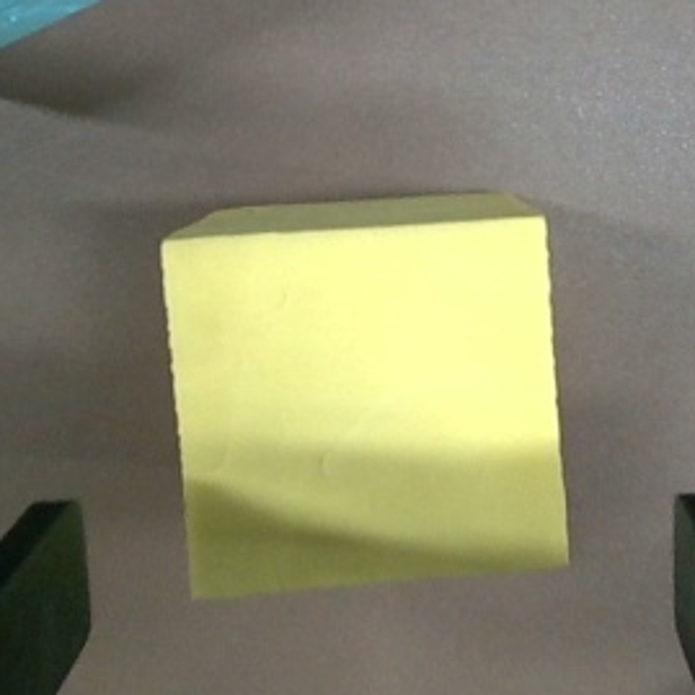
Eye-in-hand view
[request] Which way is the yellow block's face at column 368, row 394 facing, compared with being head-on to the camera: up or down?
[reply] down
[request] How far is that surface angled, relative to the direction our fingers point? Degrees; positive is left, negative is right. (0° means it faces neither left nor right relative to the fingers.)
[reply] -2
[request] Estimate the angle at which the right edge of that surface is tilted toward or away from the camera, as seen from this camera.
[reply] 2° toward the camera
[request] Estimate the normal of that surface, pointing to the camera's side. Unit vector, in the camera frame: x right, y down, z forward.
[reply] (-0.05, 0.20, -0.98)
